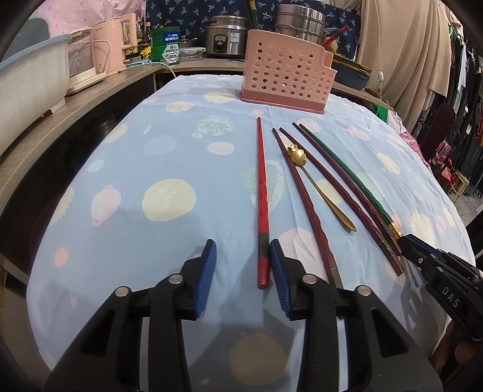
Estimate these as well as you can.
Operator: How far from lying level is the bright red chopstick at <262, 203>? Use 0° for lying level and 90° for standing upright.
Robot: 1 degree
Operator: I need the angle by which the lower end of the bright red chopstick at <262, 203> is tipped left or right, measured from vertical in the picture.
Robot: 2 degrees right
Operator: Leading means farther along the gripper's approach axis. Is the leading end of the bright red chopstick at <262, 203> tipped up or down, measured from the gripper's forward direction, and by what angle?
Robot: 32 degrees up
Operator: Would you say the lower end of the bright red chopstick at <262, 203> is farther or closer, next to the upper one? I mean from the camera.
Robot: Closer
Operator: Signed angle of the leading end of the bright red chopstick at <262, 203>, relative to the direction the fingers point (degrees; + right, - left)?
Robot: 4
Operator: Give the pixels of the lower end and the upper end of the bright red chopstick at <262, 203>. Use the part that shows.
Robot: <263, 289> and <258, 117>
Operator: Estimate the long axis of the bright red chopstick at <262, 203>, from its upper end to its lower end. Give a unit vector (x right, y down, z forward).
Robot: (-0.05, 0.74, -0.68)
